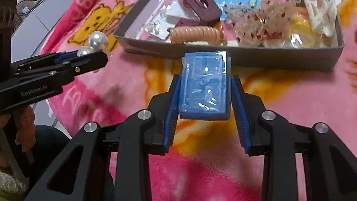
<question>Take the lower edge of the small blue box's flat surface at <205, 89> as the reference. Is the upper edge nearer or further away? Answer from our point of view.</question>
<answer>Further away.</answer>
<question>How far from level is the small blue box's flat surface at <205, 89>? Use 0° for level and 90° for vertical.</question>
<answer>11°.</answer>
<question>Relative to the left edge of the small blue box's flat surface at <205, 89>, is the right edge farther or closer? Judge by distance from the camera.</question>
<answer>Closer.</answer>
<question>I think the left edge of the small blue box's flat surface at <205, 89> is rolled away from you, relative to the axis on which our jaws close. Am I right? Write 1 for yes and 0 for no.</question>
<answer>1</answer>
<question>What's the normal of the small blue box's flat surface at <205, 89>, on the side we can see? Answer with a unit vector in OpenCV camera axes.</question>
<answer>(-0.32, -0.25, -0.91)</answer>
